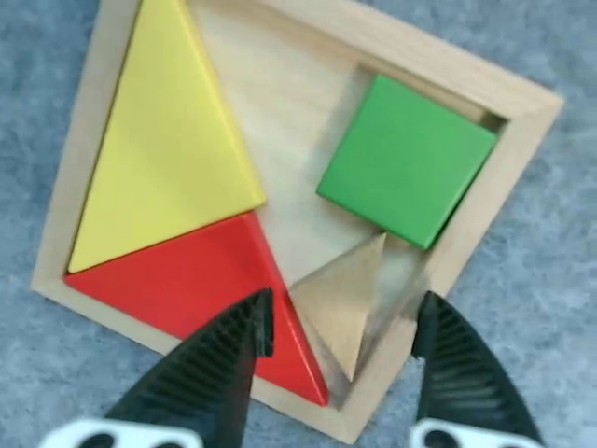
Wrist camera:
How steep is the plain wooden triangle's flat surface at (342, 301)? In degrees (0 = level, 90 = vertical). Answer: 2 degrees.
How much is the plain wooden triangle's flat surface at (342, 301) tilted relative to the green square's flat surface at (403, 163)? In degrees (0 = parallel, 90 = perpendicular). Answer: 3 degrees.
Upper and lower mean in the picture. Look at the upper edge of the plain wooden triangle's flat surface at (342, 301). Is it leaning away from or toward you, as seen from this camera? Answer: Toward me.
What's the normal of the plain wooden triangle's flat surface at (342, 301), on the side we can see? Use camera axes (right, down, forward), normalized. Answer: [-0.16, 0.28, -0.95]
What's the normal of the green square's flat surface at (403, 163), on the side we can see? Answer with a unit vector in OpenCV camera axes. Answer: [-0.17, 0.23, -0.96]
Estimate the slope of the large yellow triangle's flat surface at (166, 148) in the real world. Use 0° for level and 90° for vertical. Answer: 1 degree.
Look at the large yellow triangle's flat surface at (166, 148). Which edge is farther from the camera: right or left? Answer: The left edge.
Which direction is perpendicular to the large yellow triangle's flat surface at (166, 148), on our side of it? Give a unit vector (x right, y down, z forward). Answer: [-0.19, 0.24, -0.95]
